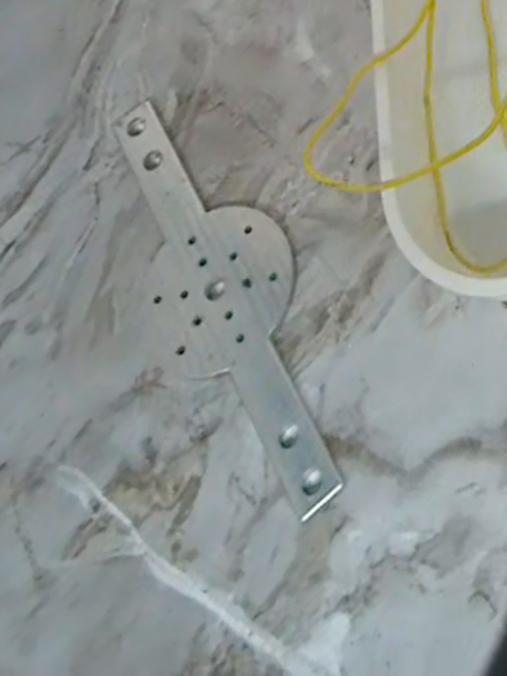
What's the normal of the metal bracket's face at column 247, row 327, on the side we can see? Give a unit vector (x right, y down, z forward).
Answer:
[-0.32, -0.21, -0.92]
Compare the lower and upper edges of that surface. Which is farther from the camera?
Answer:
the upper edge
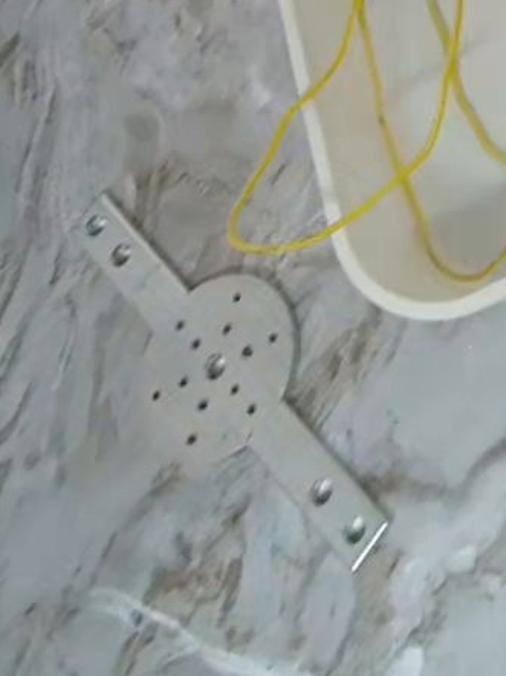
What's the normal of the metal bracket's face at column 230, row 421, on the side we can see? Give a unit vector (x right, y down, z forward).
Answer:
[-0.50, -0.08, -0.86]
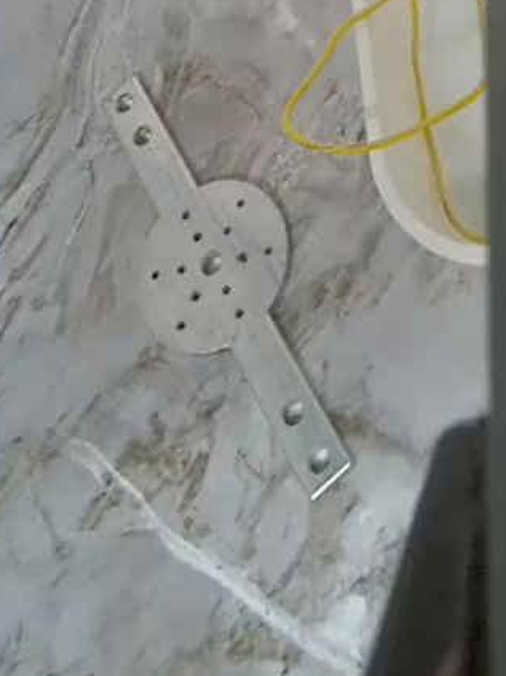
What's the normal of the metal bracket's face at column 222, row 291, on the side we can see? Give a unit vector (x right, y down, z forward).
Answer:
[-0.39, -0.20, -0.90]
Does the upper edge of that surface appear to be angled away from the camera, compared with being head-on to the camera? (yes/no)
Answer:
yes
